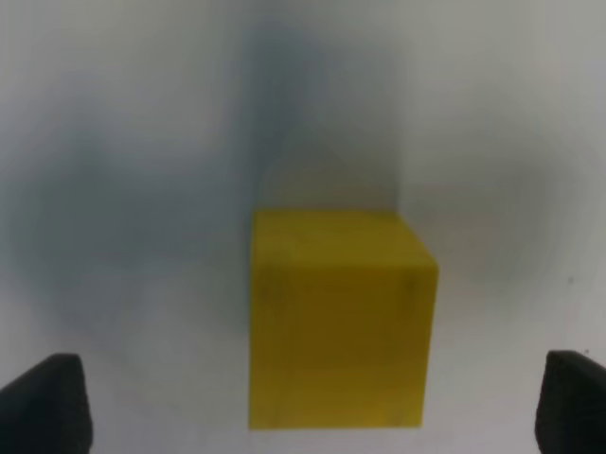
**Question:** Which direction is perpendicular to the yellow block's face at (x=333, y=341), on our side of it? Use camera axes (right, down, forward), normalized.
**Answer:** x=0.06, y=0.27, z=-0.96

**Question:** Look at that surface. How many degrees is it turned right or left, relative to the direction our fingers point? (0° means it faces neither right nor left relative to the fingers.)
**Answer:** right by 3°

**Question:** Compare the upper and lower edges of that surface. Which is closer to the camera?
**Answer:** upper

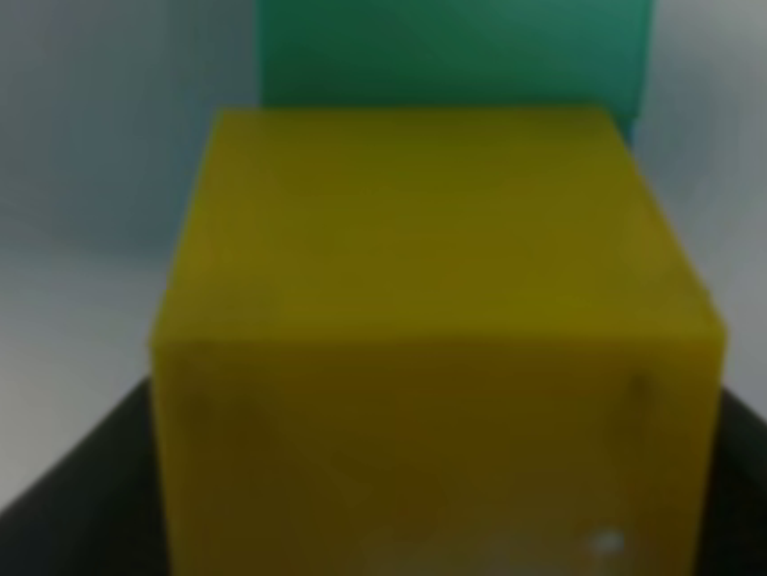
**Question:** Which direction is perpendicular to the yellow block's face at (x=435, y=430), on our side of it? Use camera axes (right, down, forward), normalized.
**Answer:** x=0.00, y=0.51, z=-0.86

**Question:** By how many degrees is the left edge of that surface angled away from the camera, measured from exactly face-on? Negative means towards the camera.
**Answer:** -3

